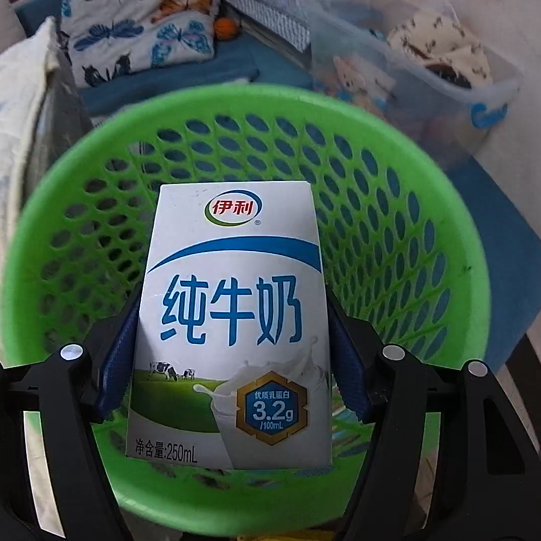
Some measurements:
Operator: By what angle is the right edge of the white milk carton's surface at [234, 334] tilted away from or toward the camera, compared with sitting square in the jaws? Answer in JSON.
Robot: {"direction": "toward", "degrees": 5}
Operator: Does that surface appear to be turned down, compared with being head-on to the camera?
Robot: No
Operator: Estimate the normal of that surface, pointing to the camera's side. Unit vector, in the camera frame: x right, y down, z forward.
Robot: x=0.03, y=-0.38, z=-0.92
